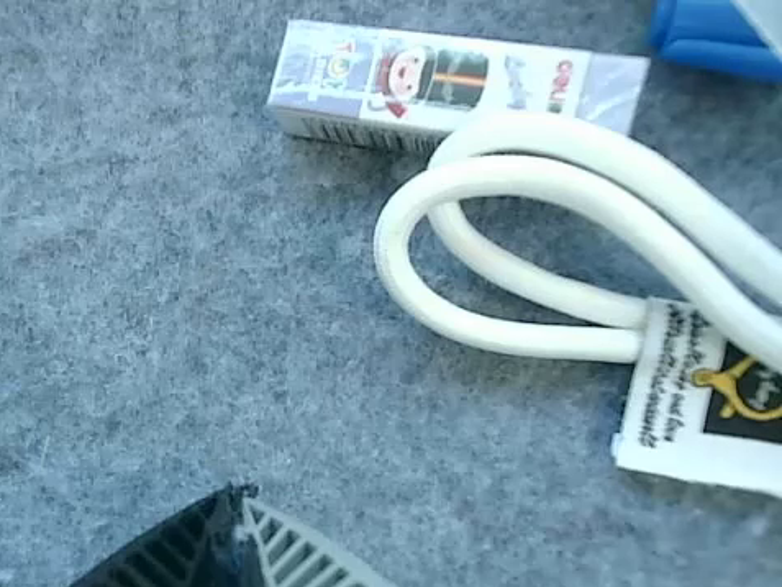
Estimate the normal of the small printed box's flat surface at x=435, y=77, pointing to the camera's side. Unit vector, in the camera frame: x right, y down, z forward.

[-0.09, -0.19, -0.98]

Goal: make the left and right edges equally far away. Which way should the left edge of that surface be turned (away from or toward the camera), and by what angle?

Turn it 3 degrees toward the camera.

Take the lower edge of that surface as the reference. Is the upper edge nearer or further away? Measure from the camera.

Further away.

